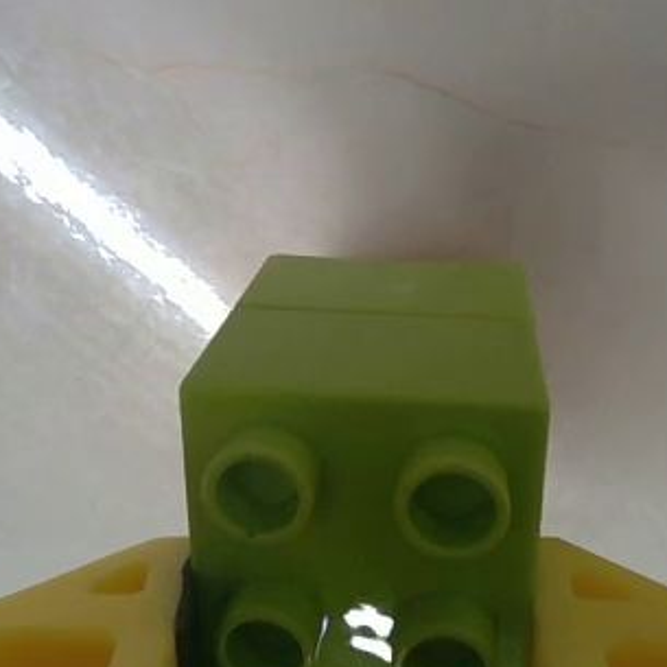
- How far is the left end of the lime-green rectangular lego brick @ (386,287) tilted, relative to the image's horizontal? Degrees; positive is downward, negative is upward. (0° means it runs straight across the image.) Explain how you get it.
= Ends: left (240,281); right (533,292)
Result: -2
